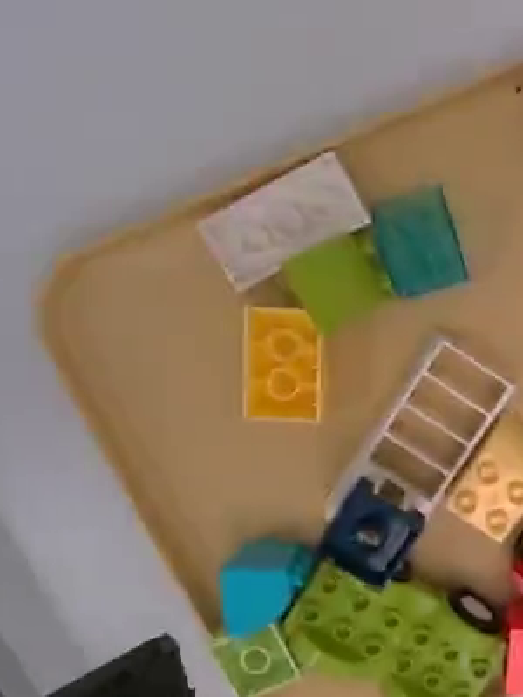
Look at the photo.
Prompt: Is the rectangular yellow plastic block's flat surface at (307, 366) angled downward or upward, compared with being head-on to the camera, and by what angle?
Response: 5 degrees downward.

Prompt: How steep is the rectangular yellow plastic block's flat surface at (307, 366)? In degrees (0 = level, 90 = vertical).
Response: 1 degree.

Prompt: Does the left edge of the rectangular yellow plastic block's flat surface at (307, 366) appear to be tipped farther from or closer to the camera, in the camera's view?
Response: Farther from the camera.

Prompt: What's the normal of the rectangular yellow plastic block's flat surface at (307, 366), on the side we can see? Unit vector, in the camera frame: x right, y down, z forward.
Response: x=-0.28, y=0.06, z=-0.96

